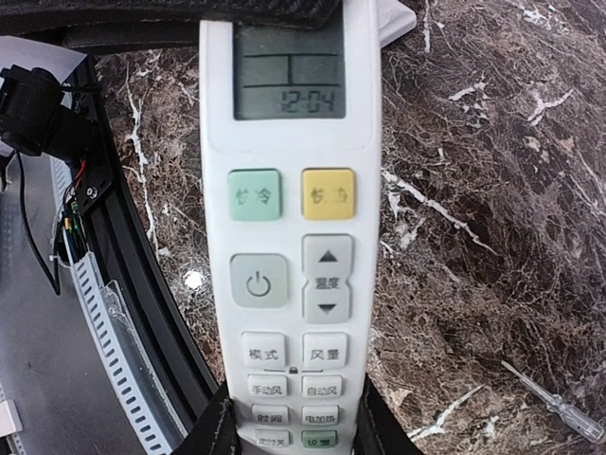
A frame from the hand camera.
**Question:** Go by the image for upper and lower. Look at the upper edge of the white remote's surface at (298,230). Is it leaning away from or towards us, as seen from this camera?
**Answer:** towards

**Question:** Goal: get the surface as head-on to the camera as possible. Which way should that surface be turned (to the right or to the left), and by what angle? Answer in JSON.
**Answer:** {"turn": "right", "degrees": 2}

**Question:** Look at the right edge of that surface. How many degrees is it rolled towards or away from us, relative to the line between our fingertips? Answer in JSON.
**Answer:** {"direction": "towards", "degrees": 2}

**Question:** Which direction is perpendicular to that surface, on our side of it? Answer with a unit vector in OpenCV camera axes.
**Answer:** x=-0.01, y=0.26, z=-0.97

